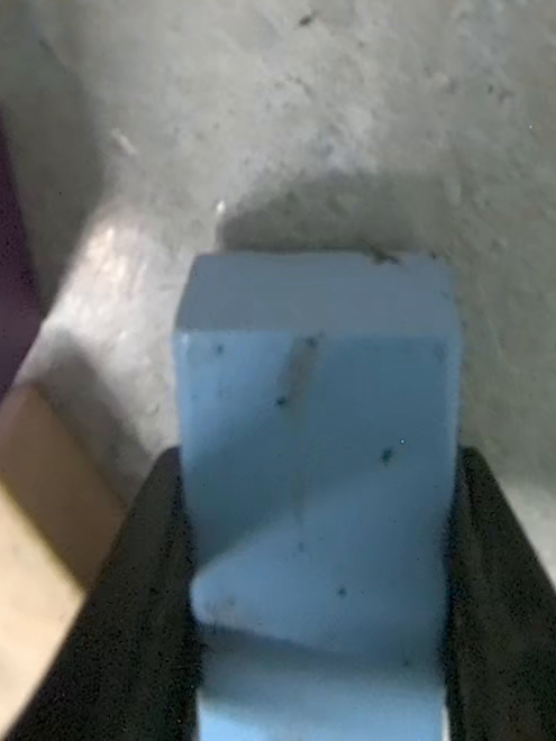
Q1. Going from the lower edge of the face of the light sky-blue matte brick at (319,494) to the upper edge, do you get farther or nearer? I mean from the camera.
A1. nearer

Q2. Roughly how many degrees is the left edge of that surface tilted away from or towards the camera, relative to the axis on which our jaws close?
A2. 0°

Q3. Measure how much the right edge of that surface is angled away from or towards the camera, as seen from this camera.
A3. 0°

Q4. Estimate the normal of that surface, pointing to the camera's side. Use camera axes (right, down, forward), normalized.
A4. (-0.05, 0.54, -0.84)

